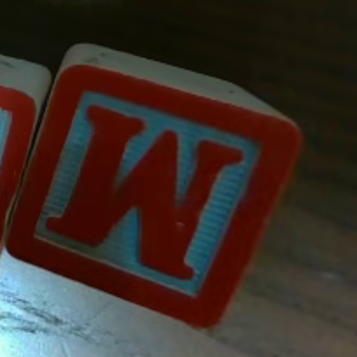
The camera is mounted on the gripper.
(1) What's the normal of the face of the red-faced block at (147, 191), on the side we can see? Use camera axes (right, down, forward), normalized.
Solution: x=0.13, y=0.28, z=-0.95
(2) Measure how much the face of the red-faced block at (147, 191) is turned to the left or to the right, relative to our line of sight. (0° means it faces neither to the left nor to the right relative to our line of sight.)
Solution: 5° right.
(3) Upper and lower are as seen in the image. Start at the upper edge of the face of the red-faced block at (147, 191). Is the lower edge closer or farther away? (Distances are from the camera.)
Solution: Farther away.
